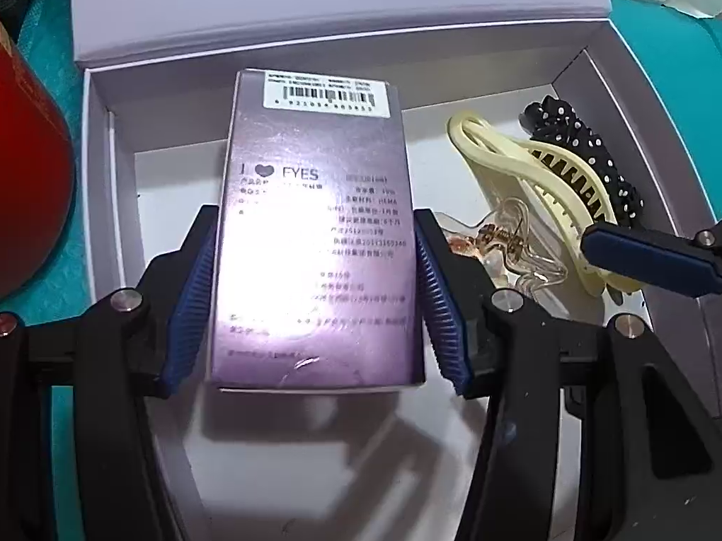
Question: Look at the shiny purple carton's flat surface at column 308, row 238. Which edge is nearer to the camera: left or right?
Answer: The left edge.

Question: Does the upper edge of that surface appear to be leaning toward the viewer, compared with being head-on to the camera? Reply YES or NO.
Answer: NO

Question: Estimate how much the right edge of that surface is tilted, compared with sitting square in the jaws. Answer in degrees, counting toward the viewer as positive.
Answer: -8

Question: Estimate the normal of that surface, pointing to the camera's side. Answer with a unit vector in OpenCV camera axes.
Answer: (0.26, -0.27, -0.93)

